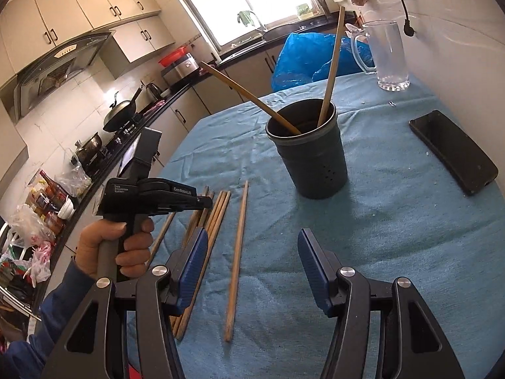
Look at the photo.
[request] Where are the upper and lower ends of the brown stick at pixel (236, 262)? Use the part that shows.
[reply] (246, 180) and (227, 341)
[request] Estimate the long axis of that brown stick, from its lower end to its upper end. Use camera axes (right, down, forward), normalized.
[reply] [0.07, -0.72, 0.69]
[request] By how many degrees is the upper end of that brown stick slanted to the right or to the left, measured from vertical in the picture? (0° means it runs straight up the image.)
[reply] To the right by 7 deg
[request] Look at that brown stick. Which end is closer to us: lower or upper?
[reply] The lower end
